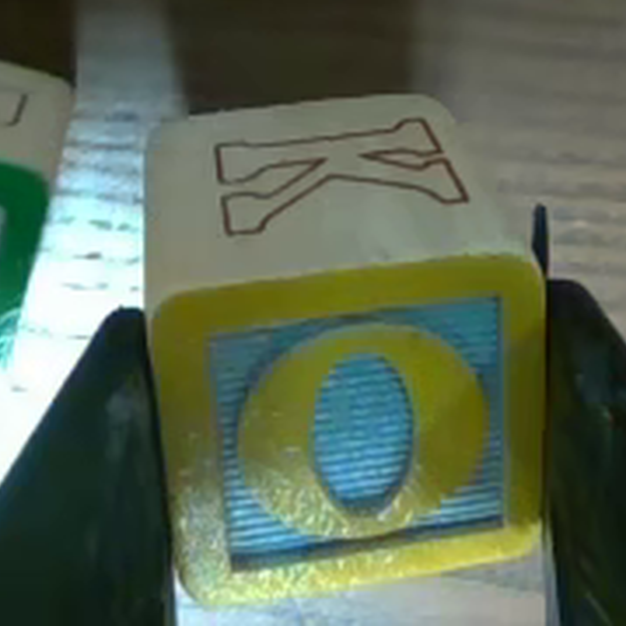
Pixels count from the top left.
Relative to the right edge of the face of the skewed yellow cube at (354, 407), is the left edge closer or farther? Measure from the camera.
Closer

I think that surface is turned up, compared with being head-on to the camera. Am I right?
No

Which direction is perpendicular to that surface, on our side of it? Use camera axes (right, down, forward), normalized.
[0.09, 0.50, -0.86]

